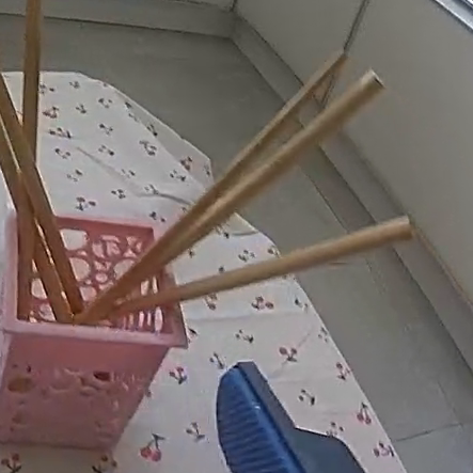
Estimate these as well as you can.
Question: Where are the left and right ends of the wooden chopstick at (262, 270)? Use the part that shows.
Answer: (110, 310) and (412, 226)

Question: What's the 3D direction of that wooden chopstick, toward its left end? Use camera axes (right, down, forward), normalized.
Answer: [-0.81, 0.26, 0.52]

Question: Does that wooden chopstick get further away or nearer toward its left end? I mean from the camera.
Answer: further away

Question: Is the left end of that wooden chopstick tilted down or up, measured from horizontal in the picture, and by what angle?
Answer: down by 16 degrees

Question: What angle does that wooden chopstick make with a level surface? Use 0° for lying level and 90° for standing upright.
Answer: 52 degrees

